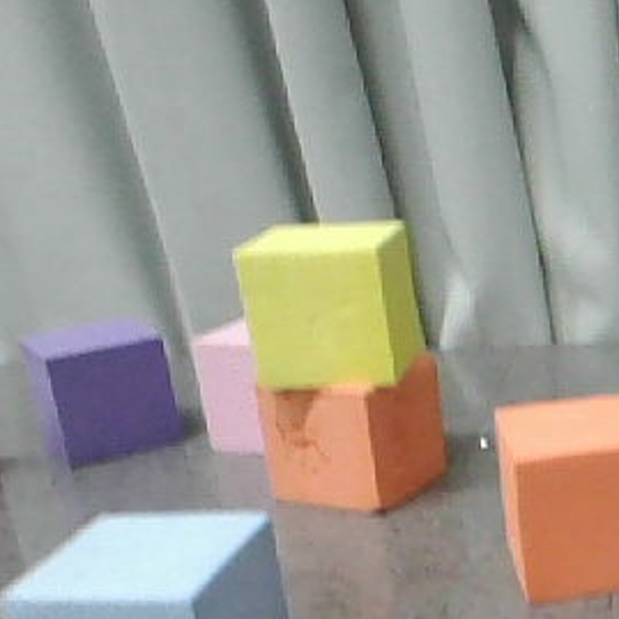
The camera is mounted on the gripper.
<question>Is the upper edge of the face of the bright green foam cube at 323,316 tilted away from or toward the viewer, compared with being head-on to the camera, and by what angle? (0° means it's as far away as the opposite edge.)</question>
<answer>toward by 17°</answer>
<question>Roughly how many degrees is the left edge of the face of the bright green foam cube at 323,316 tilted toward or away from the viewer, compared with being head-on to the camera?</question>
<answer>away by 16°</answer>
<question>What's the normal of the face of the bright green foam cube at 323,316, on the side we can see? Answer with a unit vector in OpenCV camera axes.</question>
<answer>[-0.28, 0.28, -0.92]</answer>
